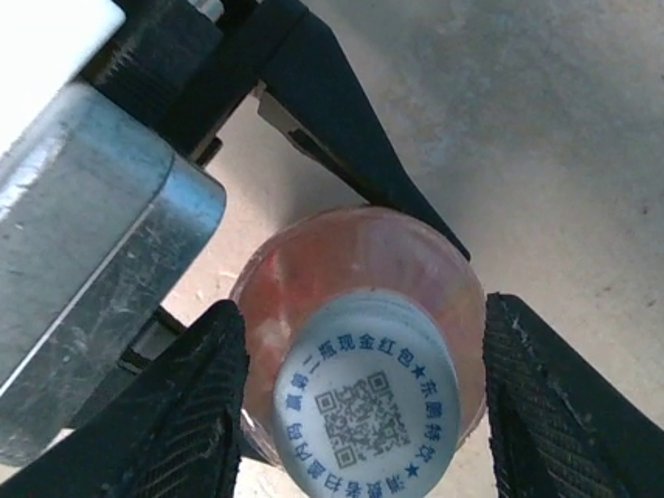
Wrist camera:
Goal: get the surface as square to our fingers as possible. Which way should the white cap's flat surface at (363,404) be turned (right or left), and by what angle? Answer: turn it 5 deg left
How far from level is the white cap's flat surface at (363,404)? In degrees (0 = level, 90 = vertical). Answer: 5 deg
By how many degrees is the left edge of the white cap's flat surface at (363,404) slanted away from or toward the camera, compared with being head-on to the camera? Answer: 3 deg toward
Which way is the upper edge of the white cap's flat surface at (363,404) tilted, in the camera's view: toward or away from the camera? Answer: toward
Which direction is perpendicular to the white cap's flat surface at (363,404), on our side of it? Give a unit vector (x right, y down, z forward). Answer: x=0.01, y=0.13, z=-0.99
